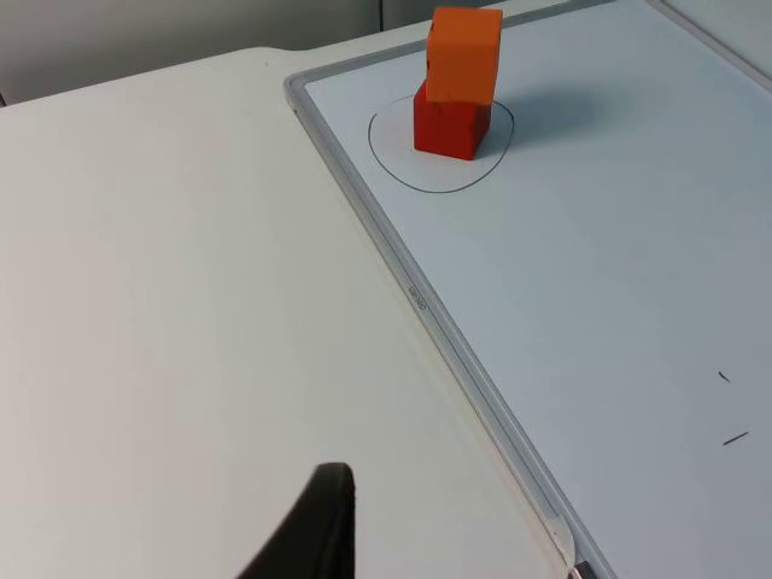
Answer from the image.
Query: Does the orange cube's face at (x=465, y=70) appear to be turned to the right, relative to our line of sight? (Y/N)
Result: N
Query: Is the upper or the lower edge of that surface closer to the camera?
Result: The upper edge
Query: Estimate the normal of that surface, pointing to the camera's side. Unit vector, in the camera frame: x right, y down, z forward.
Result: (-0.25, 0.71, -0.66)
